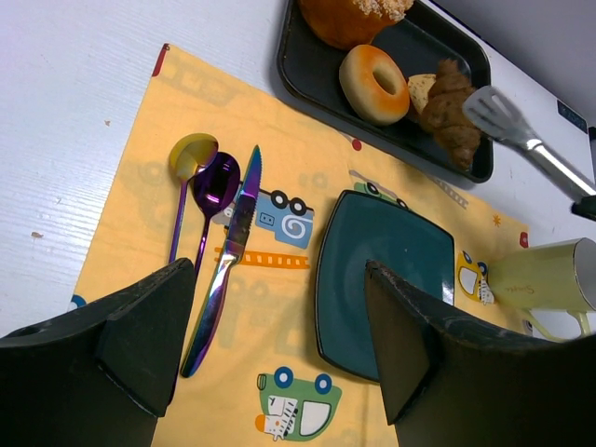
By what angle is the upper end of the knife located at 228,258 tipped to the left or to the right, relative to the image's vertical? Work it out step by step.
Ends: upper 264,148; lower 190,378
Result: 18° to the right
